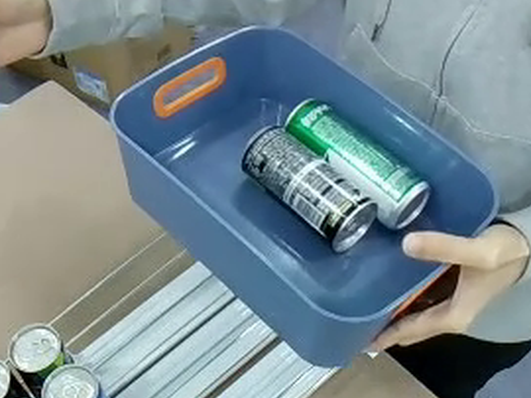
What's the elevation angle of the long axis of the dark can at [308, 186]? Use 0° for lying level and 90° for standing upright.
3°
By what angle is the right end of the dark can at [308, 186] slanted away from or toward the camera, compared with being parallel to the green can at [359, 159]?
Toward by 3°
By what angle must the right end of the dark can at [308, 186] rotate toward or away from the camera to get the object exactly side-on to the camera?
Turn it away from the camera by 25°
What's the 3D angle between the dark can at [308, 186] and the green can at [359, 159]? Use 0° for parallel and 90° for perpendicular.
3°
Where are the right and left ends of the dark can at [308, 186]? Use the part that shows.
[363, 234] and [252, 139]
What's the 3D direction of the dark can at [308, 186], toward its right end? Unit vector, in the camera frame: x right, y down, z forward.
[0.66, 0.59, -0.46]
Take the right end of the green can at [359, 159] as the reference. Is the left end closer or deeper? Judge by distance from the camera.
Deeper
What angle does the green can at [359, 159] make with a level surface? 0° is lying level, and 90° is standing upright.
6°
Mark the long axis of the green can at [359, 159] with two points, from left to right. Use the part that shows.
[295, 107] and [420, 212]
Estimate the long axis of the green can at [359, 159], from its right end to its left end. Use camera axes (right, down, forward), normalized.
[-0.68, -0.62, 0.40]
